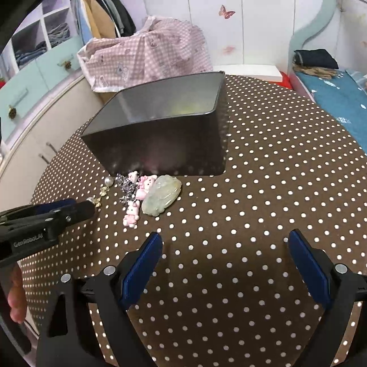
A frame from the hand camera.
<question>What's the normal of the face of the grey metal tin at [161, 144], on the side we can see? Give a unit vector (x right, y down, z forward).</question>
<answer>(-0.20, 0.82, -0.54)</answer>
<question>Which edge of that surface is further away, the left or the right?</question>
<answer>Left</answer>
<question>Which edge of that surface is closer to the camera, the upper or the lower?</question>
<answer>Upper</answer>
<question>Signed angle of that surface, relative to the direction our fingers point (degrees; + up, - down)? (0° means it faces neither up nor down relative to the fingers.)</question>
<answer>-42</answer>
